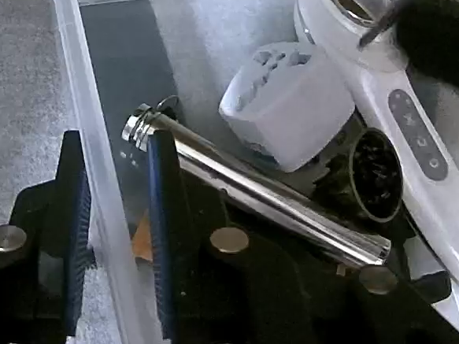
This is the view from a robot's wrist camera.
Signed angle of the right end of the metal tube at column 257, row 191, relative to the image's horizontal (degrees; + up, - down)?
-33
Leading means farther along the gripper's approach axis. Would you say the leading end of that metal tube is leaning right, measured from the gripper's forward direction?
No
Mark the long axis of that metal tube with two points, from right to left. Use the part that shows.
column 380, row 267 and column 134, row 109
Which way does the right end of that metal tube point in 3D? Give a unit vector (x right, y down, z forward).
x=0.83, y=0.55, z=-0.01
